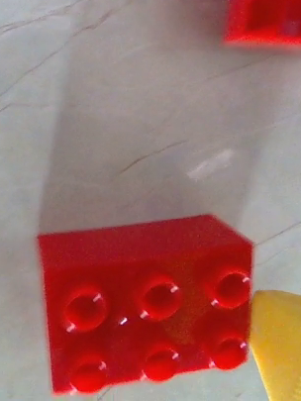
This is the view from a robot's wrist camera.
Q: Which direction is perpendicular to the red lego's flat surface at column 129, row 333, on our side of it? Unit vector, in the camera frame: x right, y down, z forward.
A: [0.32, 0.22, -0.92]
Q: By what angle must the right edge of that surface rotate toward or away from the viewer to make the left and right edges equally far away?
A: Turn it toward the viewer by 17°.
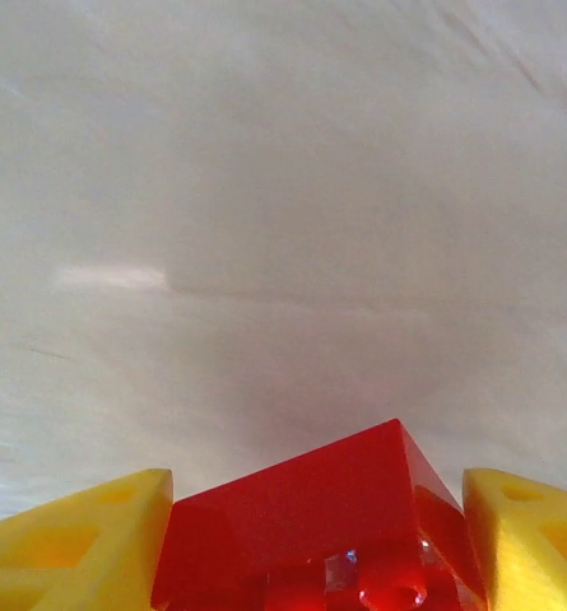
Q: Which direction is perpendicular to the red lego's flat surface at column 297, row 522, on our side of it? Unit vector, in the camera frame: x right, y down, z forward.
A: [-0.41, -0.81, -0.41]
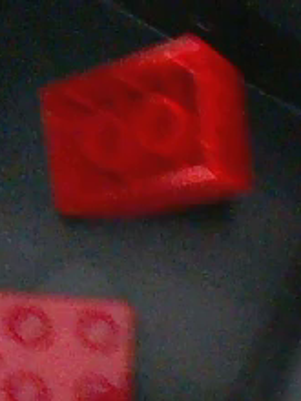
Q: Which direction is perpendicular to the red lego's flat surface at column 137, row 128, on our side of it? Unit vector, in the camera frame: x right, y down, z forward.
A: [-0.54, -0.05, -0.84]
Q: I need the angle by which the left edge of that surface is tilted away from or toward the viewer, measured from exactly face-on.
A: Away by 34°.
